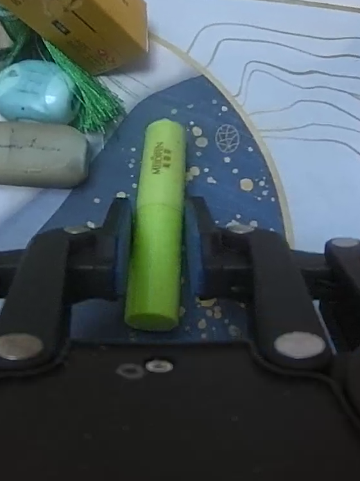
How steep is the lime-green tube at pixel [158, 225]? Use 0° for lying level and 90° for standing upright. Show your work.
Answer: Ends: upper [164, 119]; lower [152, 330]
Axis, lower to upper (right, down, forward): [0.02, -0.86, 0.51]
Up: [0.03, -0.26, -0.96]
Result: 15°
